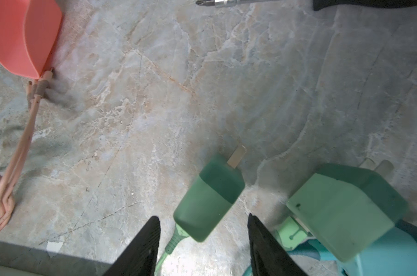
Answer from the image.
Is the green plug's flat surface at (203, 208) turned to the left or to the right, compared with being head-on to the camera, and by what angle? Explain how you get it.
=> Normal (right, down, forward): [-0.15, 0.05, -0.99]
Result: 12° to the left
